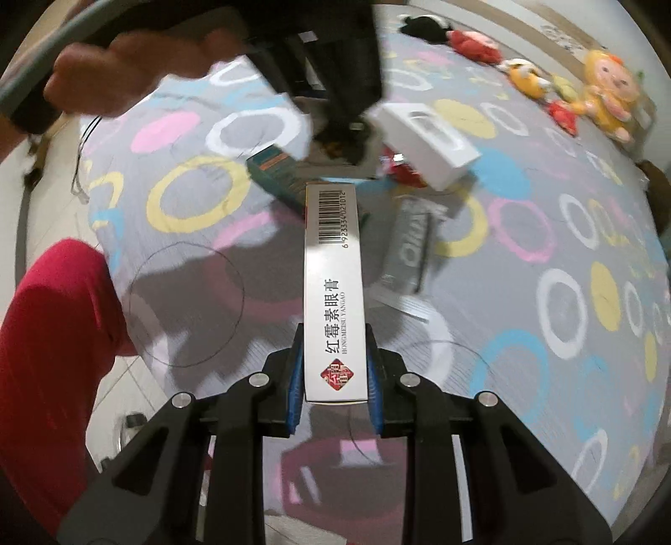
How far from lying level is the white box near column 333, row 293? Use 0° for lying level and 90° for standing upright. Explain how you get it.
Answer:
Ends: upper column 331, row 183; lower column 334, row 403
Axis, lower to upper (right, down, forward): x=-0.02, y=-0.92, z=0.39
Up: x=0.08, y=-0.39, z=-0.92
Result: 0°
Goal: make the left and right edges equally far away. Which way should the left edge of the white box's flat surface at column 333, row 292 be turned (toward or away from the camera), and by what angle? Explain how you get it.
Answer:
Normal (right, down, forward): x=0.00, y=-0.38, z=-0.93
Result: turn it 1° toward the camera
